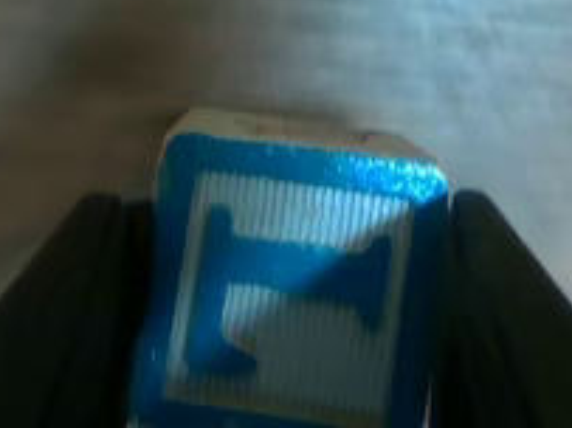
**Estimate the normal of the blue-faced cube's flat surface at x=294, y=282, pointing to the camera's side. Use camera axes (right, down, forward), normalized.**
[-0.05, 0.22, -0.97]

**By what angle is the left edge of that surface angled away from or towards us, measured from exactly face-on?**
away from us by 3°

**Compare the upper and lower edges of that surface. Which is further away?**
the lower edge

